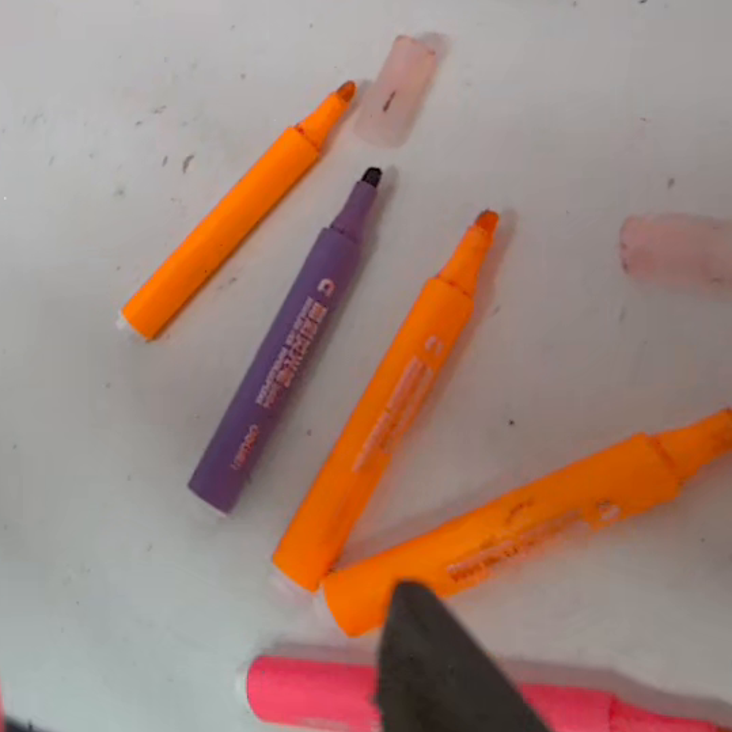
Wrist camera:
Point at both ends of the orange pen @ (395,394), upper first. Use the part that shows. (495,212) and (292,581)
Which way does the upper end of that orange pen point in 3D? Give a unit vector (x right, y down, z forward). x=0.52, y=-0.85, z=0.05
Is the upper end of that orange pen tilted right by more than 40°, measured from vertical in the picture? No
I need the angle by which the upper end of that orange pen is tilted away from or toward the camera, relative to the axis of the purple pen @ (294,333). 1° toward the camera
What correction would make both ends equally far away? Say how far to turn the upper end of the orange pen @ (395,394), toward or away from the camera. Turn it 3° toward the camera
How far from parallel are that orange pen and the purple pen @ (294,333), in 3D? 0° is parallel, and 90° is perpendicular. 3°
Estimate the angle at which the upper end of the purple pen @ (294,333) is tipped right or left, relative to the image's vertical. 27° right
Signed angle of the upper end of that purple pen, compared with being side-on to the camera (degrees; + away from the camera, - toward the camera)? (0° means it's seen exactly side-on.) 3
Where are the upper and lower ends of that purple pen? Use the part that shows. (378,169) and (207,503)
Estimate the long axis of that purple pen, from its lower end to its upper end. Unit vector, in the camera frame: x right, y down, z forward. x=0.48, y=-0.87, z=0.07
